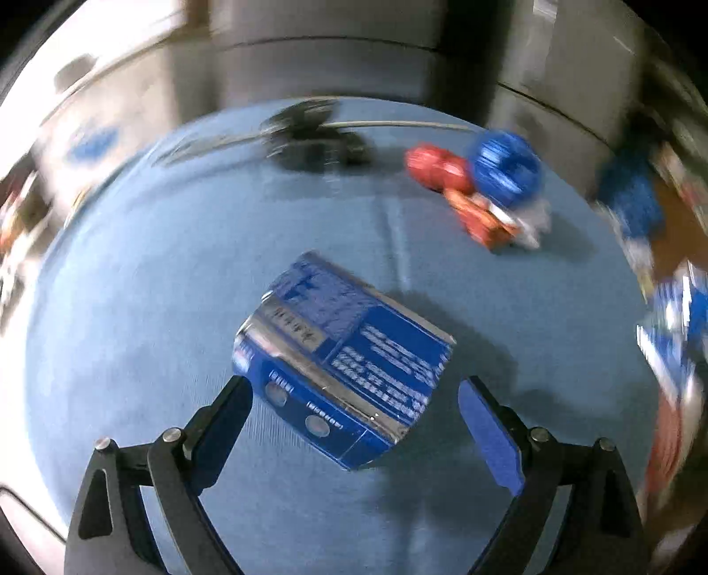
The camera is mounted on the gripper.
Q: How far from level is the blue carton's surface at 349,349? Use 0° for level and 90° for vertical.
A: 1°
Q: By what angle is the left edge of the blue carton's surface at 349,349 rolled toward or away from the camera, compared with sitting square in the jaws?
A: Toward the camera by 3°
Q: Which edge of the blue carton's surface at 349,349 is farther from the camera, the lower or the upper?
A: The upper edge
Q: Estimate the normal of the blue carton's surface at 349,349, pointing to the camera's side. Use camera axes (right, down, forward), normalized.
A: [0.07, -0.60, -0.80]
